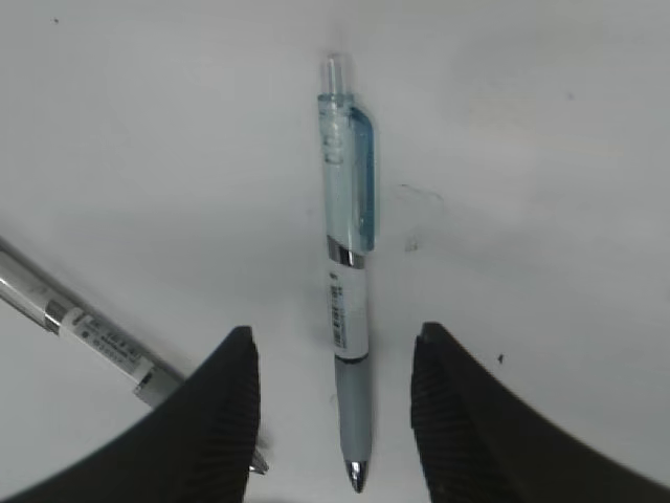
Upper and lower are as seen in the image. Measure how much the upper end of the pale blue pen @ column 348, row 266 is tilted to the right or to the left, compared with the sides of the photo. to the left by 2 degrees
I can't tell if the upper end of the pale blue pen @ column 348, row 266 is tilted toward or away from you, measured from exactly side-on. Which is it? toward me
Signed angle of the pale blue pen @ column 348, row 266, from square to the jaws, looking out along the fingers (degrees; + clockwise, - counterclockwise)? -3
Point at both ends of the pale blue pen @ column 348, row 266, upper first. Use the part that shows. column 341, row 54 and column 357, row 492
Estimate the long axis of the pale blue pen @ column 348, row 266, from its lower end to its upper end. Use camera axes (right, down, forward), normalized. x=-0.04, y=-0.95, z=-0.30
